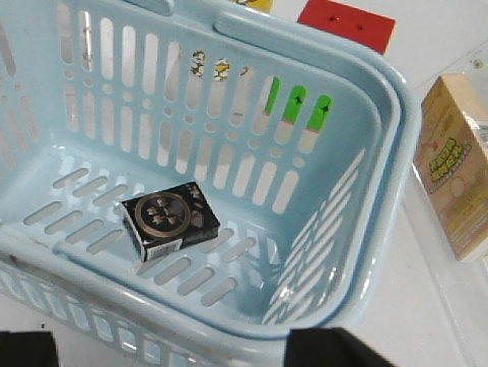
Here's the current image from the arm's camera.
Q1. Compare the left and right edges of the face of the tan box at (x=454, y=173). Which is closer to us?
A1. Right

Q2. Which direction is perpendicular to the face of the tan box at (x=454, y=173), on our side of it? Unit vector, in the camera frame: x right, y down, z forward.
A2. x=-0.96, y=0.01, z=-0.27

